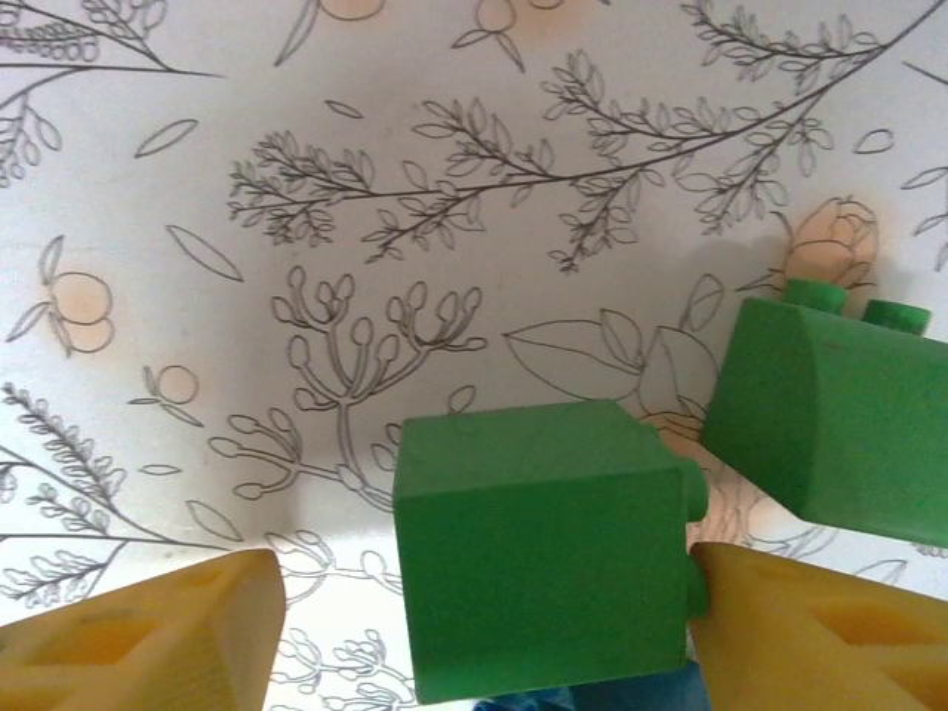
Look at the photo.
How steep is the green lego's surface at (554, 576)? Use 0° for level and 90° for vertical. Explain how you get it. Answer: Normal (right, down, forward): [0.05, 0.14, -0.99]
Up: [0.08, 0.19, -0.98]
Result: 3°
